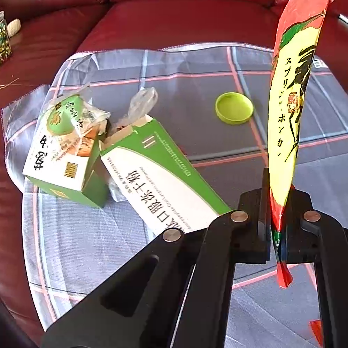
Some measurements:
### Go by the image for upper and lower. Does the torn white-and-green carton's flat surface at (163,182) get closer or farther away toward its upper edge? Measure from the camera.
farther away

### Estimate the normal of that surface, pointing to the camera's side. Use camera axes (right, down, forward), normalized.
(0.13, -0.22, -0.97)

